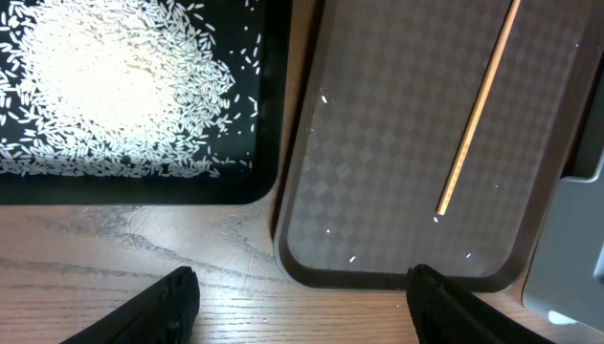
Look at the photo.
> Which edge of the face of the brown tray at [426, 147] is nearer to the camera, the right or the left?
The left edge.
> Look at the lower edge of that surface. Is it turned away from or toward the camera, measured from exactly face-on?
Away from the camera.
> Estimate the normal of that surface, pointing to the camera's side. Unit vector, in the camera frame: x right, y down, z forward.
x=0.30, y=0.20, z=-0.93
